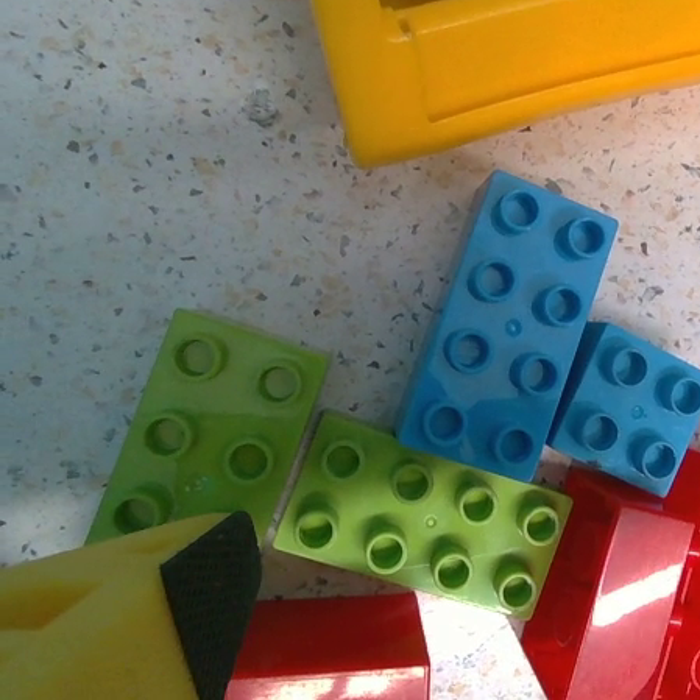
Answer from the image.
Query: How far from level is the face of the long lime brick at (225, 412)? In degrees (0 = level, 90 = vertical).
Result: 1°
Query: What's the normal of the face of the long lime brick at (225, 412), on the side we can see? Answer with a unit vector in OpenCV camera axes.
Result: [0.00, 0.06, -1.00]
